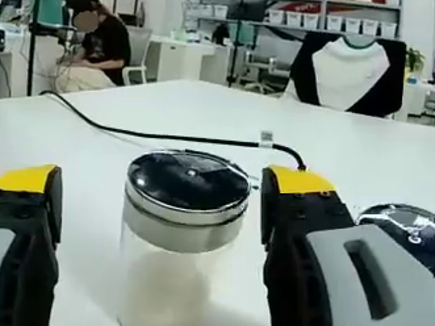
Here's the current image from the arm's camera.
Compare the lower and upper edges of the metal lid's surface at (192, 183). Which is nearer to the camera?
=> the lower edge
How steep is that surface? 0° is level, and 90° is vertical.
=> 3 degrees
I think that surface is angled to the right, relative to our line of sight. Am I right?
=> yes
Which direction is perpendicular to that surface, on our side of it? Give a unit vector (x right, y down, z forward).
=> x=0.16, y=-0.86, z=-0.48
